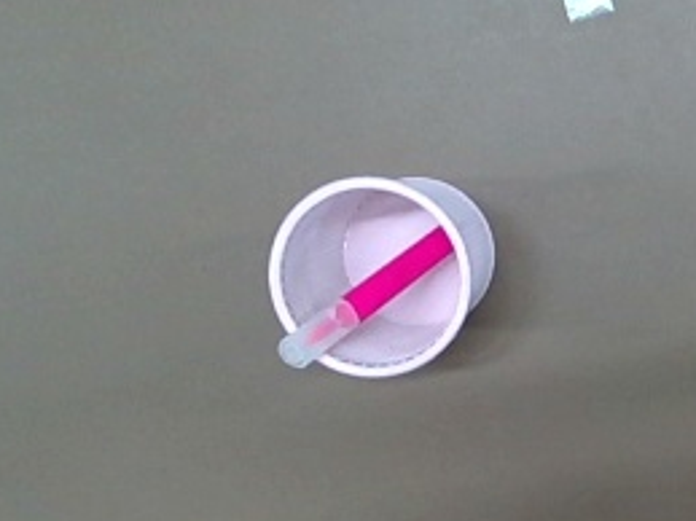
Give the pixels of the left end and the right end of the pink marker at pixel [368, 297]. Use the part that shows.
[284, 360] and [448, 236]
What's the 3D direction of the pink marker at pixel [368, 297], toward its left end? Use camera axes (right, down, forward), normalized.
[-0.74, 0.56, -0.37]
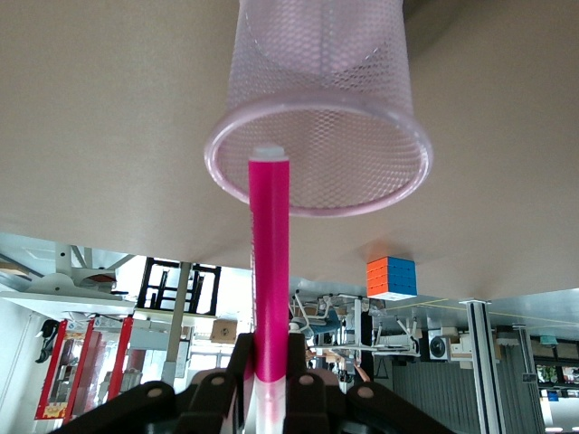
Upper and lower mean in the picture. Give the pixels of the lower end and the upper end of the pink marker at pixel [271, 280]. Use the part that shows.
[272, 433] and [271, 145]
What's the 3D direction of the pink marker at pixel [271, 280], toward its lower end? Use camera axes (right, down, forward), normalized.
[-0.02, 0.91, 0.42]
